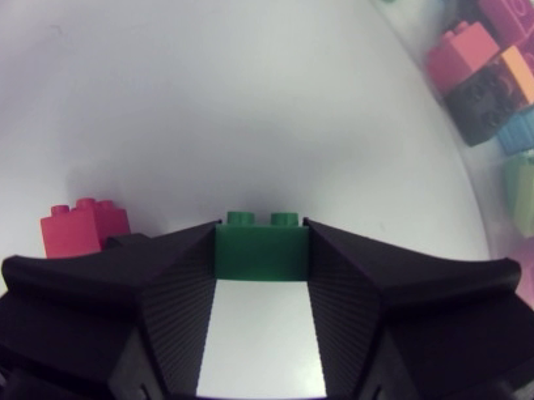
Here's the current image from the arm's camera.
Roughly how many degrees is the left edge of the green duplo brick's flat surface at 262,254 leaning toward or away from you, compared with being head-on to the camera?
away by 3 degrees
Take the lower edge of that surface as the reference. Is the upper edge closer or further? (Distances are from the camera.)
closer
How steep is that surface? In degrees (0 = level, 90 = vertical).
11 degrees
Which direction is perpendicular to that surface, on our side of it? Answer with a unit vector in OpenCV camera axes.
[-0.03, 0.14, -0.99]
